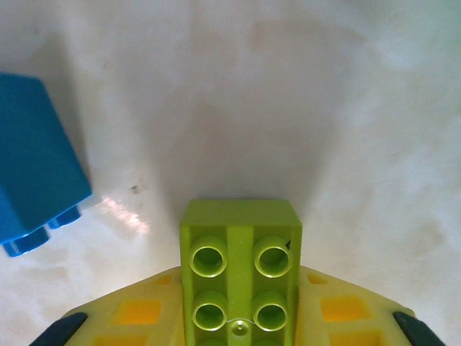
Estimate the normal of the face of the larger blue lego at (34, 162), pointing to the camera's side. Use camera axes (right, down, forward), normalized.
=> x=0.94, y=-0.32, z=-0.09
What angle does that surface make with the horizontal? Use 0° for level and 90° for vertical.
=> 89 deg.
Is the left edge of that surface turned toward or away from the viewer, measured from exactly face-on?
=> Toward.
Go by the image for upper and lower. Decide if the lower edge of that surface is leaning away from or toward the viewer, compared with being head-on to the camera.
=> Toward.
